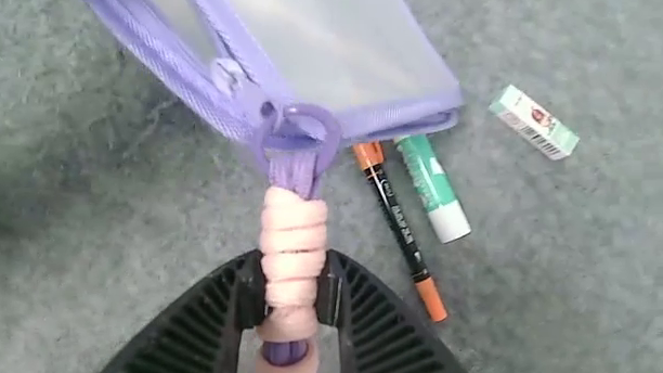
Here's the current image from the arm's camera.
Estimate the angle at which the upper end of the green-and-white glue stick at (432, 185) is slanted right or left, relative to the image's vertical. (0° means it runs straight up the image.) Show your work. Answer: Ends: upper (407, 132); lower (457, 238)
Result: 25 degrees left
